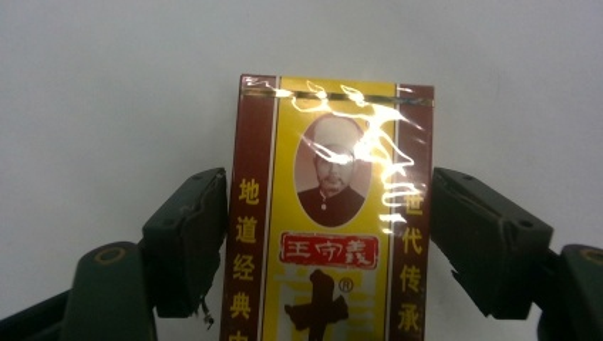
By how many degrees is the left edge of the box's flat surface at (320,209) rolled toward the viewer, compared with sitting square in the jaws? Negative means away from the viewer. -1
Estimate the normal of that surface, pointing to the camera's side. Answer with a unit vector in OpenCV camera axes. [-0.01, -0.07, -1.00]
